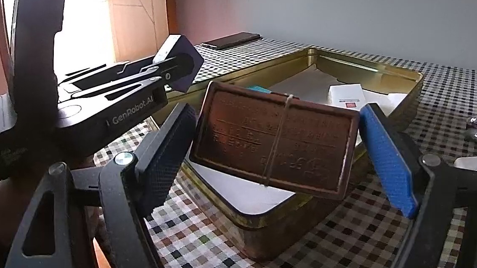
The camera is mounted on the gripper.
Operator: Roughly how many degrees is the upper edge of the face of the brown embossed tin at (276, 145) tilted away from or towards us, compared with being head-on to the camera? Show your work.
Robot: Normal (right, down, forward): x=-0.19, y=-0.15, z=-0.97
Result: Away by 6°
